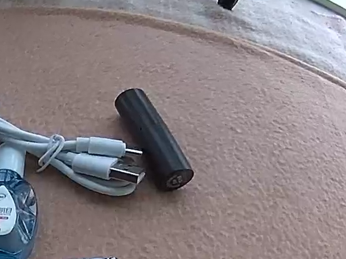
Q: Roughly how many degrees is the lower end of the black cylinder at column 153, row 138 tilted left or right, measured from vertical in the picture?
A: 27 degrees right
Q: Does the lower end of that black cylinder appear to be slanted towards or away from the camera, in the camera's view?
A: towards
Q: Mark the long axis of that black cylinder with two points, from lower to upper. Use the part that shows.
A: column 178, row 189 and column 126, row 89
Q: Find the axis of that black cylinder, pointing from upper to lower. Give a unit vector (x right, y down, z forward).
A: x=0.39, y=0.76, z=-0.52
